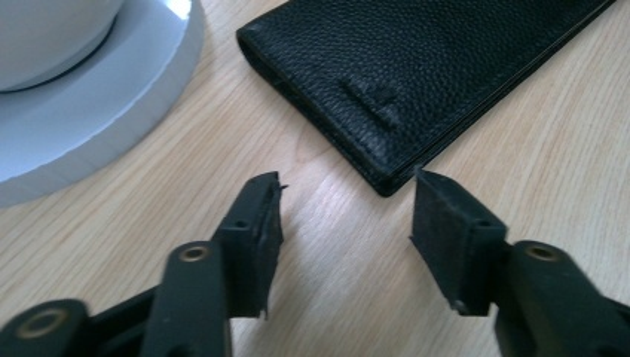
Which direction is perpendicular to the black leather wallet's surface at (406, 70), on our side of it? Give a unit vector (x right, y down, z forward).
[0.00, -0.39, -0.92]
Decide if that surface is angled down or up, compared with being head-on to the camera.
up
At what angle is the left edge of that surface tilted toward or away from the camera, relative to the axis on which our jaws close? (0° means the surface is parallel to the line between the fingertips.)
0°
